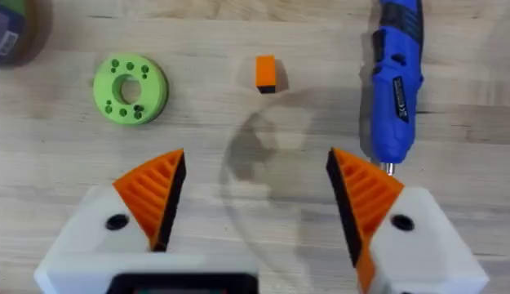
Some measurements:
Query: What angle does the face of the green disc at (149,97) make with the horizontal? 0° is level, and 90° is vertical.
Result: 0°.
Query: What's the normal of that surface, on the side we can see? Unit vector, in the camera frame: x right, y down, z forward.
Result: [-0.07, 0.09, -0.99]
